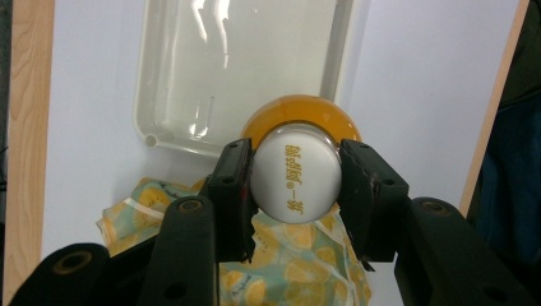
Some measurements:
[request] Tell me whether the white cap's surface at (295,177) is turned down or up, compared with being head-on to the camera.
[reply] down
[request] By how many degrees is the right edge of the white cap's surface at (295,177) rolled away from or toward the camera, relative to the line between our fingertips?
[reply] 5 deg toward the camera
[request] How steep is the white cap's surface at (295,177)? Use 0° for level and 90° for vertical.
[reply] 4 deg
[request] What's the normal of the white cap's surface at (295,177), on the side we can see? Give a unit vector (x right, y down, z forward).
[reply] (-0.09, 0.21, -0.97)
